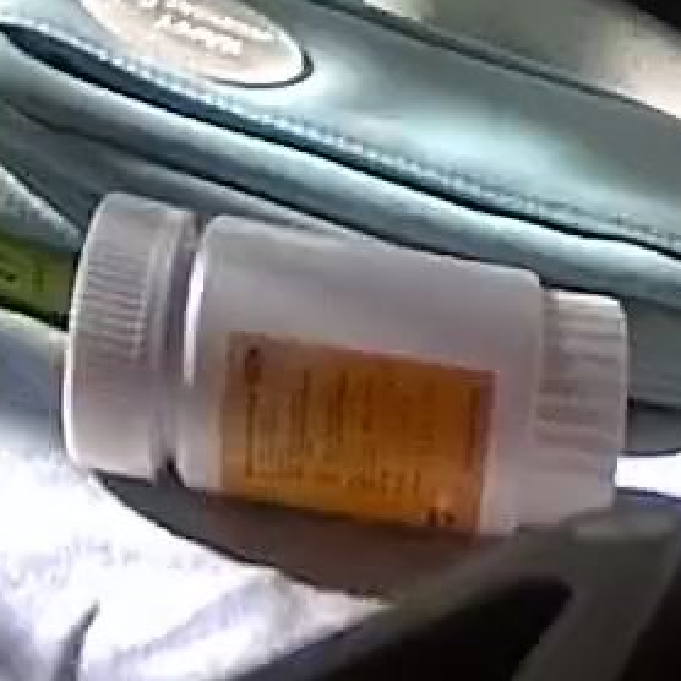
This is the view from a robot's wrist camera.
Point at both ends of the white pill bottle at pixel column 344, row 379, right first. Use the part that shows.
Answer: column 624, row 431 and column 69, row 318
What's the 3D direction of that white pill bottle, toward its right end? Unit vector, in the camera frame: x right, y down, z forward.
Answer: x=0.98, y=0.17, z=0.04
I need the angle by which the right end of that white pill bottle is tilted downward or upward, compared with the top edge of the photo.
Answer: 11 degrees down
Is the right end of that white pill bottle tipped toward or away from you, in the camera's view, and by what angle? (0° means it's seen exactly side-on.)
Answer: 3 degrees away
